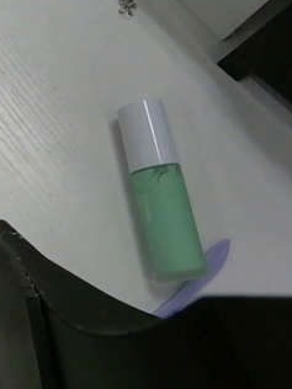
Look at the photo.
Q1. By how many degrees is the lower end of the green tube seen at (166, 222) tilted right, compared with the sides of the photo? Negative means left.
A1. 12

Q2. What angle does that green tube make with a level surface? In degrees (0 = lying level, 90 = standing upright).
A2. 3°

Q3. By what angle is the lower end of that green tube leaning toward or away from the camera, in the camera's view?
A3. 1° toward

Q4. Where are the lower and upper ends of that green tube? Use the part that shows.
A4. (179, 280) and (155, 166)

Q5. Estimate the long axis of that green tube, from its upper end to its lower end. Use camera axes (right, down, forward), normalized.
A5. (0.18, 0.98, -0.08)

